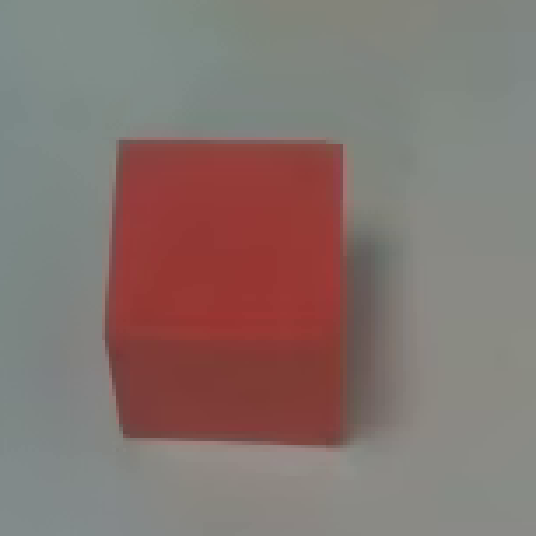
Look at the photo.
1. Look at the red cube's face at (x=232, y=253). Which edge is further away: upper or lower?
Upper.
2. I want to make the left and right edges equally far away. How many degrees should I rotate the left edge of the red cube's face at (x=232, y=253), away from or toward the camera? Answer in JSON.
{"turn": "toward", "degrees": 1}
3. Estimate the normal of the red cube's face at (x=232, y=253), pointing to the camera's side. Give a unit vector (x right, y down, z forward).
(0.00, -0.51, -0.86)
